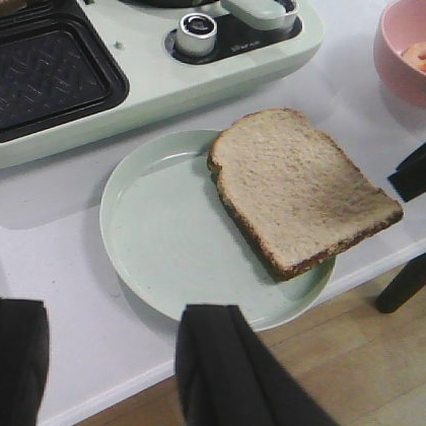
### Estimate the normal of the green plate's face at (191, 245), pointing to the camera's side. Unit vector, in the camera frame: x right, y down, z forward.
[0.23, -0.54, -0.81]

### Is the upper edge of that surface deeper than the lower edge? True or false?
True

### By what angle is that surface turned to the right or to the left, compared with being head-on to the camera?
13 deg to the right

